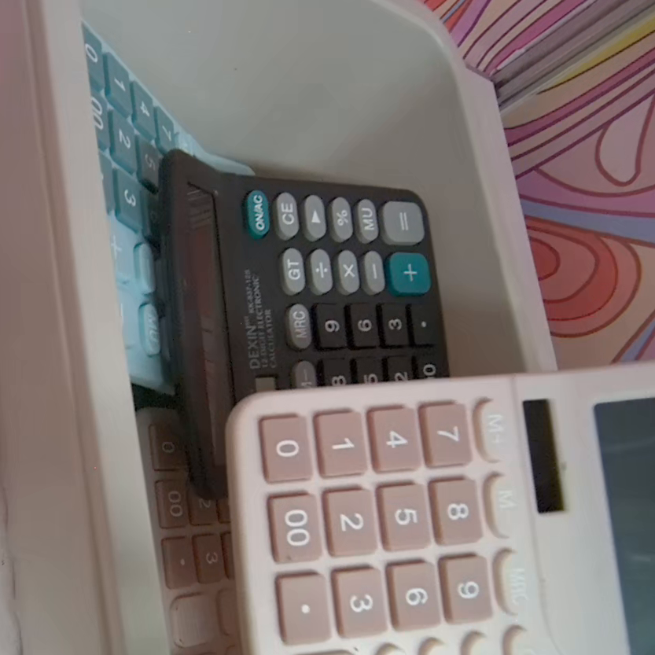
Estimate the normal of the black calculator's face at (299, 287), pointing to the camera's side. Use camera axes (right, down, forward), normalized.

[0.69, -0.27, -0.67]

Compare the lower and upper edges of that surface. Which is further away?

the upper edge

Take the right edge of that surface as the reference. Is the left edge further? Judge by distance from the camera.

no

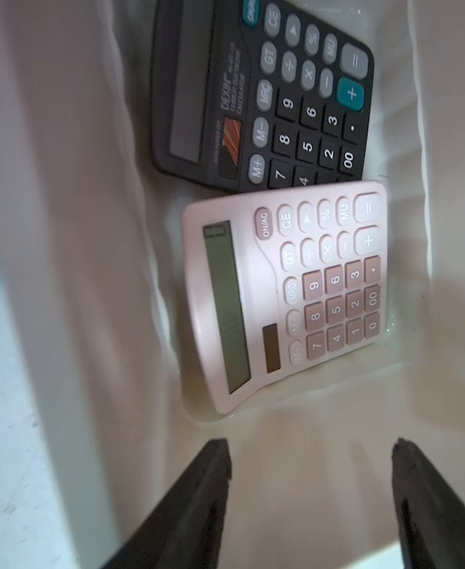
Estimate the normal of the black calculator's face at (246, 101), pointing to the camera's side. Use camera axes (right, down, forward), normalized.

[0.19, 0.16, -0.97]

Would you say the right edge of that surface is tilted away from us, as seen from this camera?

yes

